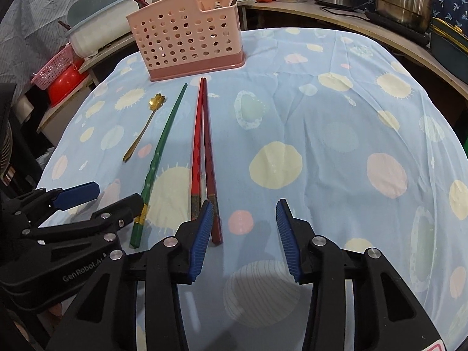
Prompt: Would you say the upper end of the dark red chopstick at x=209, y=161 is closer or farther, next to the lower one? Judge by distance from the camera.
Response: farther

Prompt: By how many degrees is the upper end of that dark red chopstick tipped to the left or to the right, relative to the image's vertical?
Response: to the left by 5°

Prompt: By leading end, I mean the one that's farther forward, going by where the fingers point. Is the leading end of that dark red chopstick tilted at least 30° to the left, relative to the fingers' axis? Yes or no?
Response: no

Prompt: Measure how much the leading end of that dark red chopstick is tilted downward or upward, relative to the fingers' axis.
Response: upward by 37°

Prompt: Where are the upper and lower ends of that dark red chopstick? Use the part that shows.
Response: x=204, y=77 and x=219, y=244

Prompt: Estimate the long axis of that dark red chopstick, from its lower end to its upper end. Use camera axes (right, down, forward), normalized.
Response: [-0.15, -0.82, 0.55]

